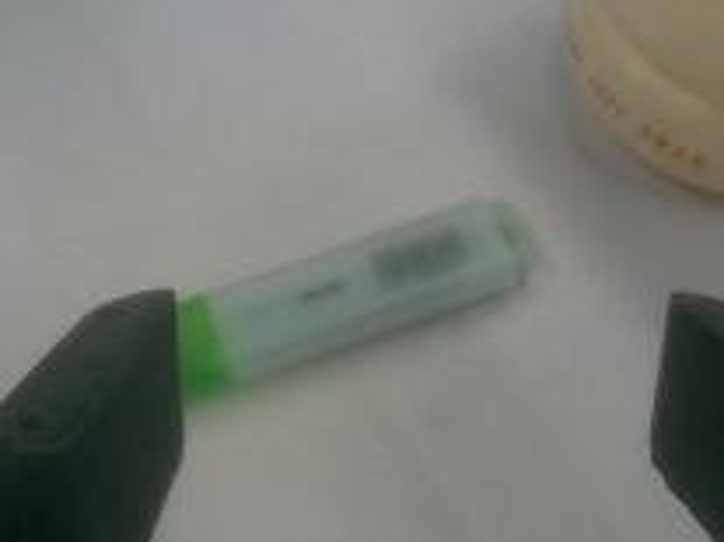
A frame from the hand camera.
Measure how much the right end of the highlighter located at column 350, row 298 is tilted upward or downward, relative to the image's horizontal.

19° up.

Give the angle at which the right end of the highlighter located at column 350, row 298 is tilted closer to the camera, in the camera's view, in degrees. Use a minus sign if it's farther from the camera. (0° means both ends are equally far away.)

-7

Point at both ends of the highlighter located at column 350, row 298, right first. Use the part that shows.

column 528, row 235 and column 172, row 360

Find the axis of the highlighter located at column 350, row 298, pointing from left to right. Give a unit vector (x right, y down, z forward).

(0.94, -0.33, 0.13)

